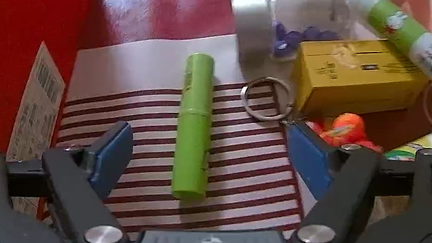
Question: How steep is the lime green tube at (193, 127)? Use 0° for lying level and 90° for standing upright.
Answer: 0 degrees

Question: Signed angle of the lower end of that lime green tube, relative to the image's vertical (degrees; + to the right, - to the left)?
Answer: -6

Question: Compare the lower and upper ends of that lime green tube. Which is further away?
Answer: upper

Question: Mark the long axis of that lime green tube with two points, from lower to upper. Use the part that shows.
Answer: (186, 200) and (201, 53)

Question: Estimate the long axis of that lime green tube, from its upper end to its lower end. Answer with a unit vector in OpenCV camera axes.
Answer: [-0.05, 0.88, -0.47]

